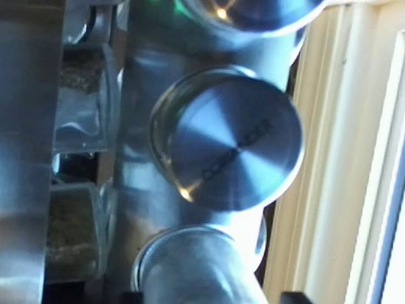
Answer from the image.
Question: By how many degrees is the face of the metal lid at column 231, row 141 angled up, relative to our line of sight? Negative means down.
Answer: -1

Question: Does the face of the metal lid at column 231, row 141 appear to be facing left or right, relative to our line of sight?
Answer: right

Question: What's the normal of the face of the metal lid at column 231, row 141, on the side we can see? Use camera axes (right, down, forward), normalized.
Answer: (0.11, 0.03, -0.99)

